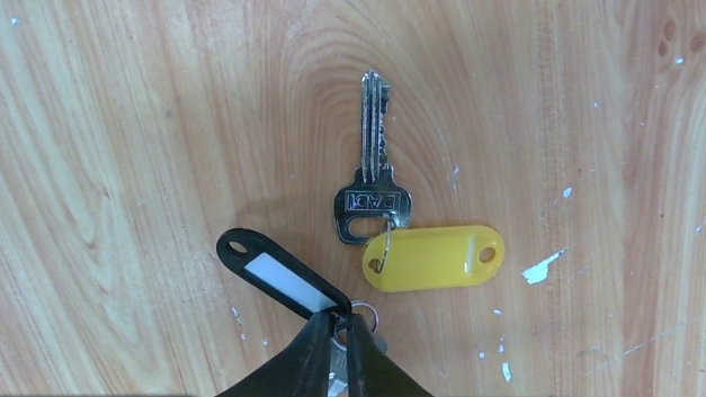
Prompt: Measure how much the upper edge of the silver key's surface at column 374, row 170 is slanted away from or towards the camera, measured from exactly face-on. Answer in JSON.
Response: {"direction": "towards", "degrees": 4}

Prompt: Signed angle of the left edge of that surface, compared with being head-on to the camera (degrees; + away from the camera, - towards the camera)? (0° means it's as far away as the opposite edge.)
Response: -6

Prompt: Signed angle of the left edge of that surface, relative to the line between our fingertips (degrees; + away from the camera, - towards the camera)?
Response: -4

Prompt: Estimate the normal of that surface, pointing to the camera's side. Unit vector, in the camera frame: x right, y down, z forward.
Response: [0.05, 0.13, -0.99]

